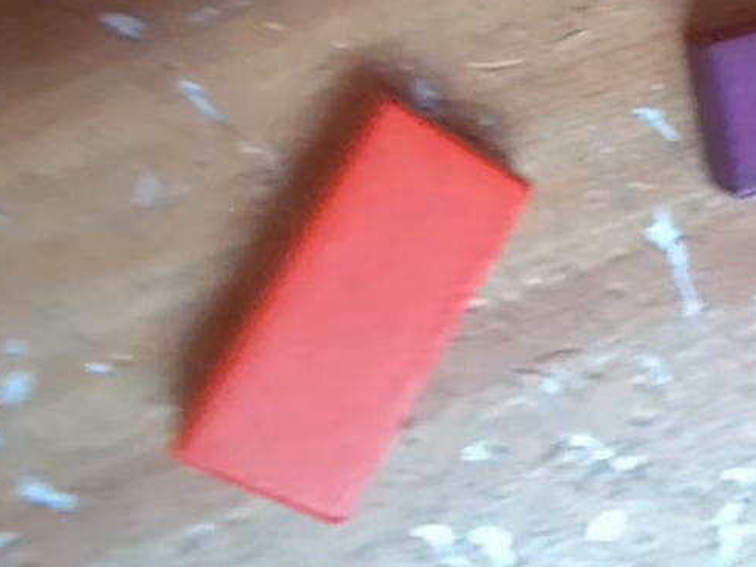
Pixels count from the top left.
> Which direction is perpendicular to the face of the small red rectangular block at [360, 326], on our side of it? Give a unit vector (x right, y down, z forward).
[0.08, 0.27, -0.96]
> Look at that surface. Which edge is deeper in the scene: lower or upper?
The lower edge.
